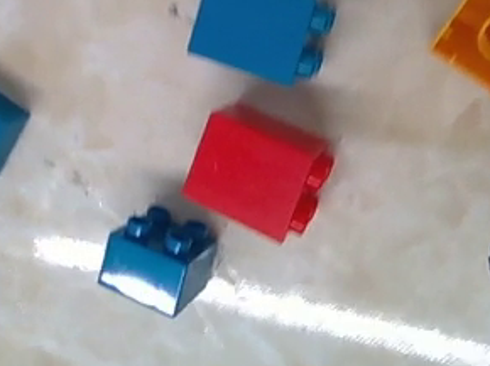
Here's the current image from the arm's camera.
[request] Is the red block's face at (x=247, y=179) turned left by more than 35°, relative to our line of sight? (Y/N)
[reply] N
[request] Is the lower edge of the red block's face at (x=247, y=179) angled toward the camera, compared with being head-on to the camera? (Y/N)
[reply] N
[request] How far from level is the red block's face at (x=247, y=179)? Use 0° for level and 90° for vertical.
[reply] 1°
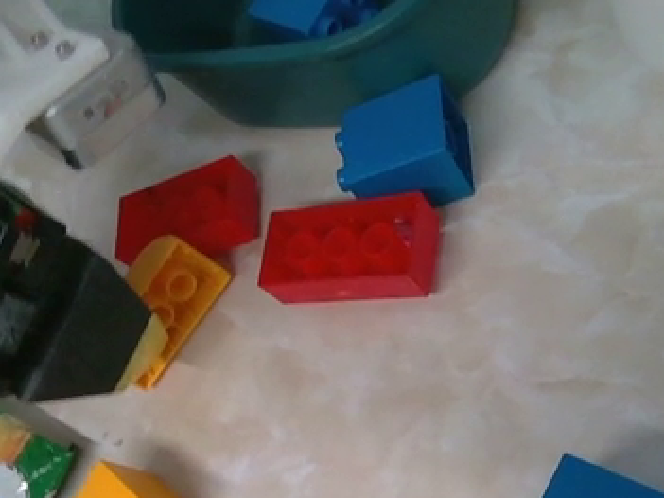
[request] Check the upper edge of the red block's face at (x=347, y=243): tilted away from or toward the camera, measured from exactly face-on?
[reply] Away
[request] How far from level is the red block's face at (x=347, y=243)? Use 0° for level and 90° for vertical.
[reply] 4°
